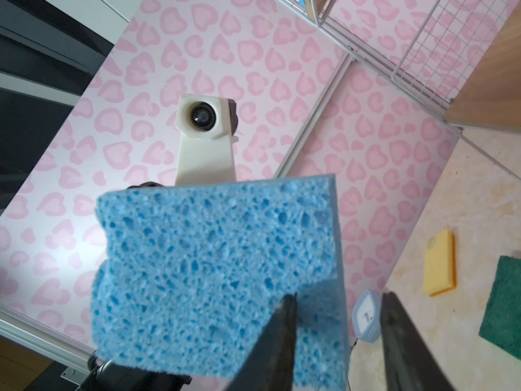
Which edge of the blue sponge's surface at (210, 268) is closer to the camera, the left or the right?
the right edge

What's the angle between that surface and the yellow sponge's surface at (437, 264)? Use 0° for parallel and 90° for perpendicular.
73°

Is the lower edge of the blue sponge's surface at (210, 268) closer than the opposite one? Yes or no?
no

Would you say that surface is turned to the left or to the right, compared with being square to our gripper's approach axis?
to the left

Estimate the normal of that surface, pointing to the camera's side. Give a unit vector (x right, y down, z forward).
[-0.50, 0.19, -0.85]

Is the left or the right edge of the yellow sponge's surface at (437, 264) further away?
the left edge

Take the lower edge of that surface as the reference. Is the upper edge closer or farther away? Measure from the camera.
farther away

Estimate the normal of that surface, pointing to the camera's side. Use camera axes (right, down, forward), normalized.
[-0.87, -0.50, 0.04]

